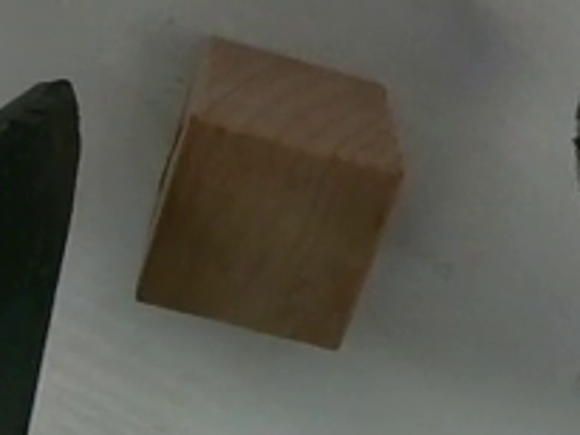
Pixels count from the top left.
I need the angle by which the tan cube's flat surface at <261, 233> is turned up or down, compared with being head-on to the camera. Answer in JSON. {"direction": "down", "degrees": 31}
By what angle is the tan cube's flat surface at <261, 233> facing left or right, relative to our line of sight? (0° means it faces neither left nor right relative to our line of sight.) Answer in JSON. {"direction": "left", "degrees": 1}
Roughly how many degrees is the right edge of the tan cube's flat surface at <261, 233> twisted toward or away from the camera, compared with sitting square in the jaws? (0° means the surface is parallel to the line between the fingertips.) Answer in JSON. {"direction": "away", "degrees": 3}
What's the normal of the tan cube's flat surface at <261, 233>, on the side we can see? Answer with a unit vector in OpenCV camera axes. (0.00, 0.51, -0.86)
